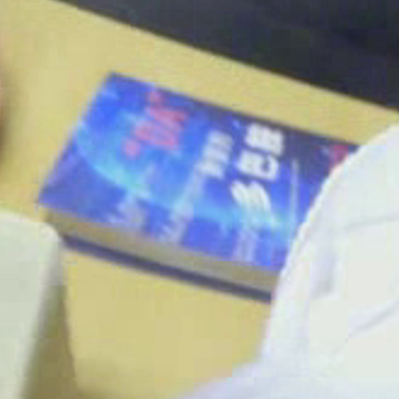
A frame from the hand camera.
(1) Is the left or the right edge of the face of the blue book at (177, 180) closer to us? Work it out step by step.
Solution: Normal (right, down, forward): [0.18, -0.70, -0.69]
Result: left
